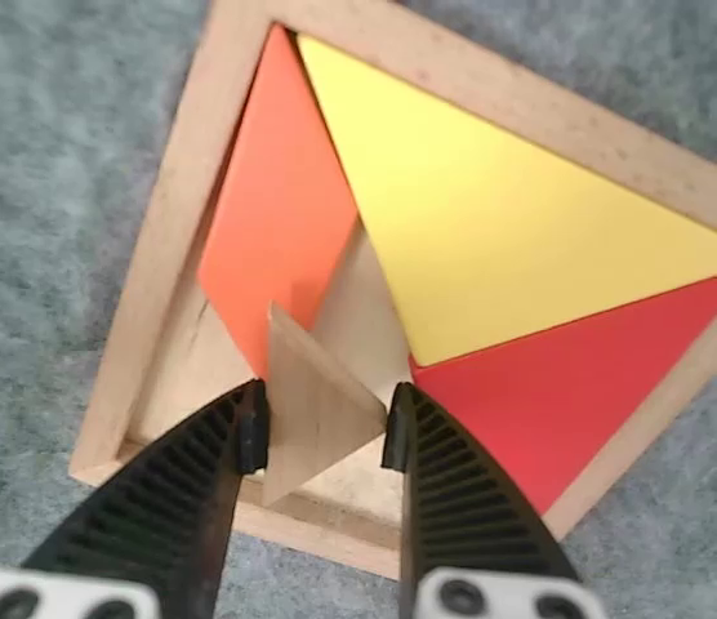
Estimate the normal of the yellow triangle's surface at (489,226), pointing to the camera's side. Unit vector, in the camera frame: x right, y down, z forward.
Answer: [0.07, 0.45, -0.89]
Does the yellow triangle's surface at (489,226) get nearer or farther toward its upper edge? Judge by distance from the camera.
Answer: Nearer.
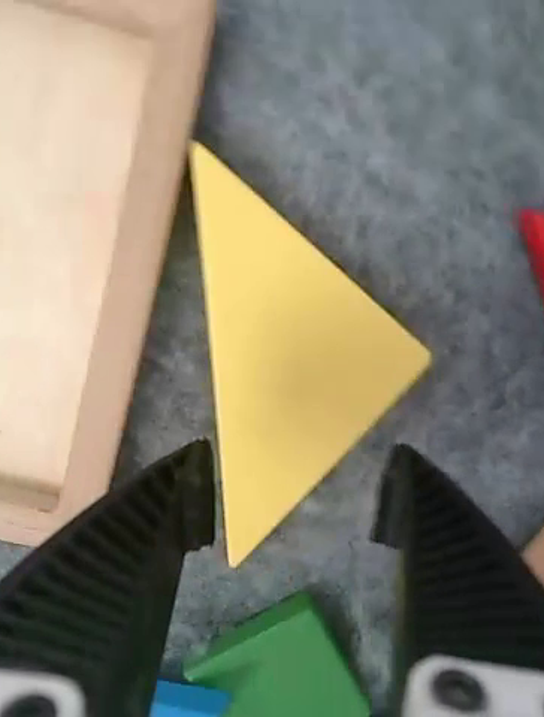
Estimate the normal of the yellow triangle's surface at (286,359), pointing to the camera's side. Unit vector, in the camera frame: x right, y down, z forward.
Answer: [0.11, 0.23, -0.97]
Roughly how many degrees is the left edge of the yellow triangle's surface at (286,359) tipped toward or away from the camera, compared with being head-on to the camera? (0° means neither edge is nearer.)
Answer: Toward by 8 degrees.
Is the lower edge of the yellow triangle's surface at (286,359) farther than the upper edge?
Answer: Yes.
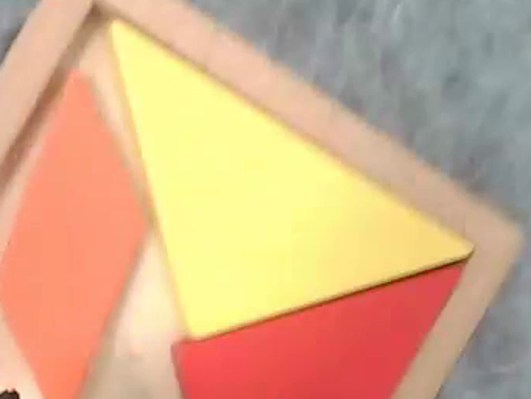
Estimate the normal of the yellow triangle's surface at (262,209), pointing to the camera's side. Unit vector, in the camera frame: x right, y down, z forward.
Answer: [0.38, -0.11, -0.92]
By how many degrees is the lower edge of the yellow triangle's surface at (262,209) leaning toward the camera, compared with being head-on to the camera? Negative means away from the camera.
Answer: 6
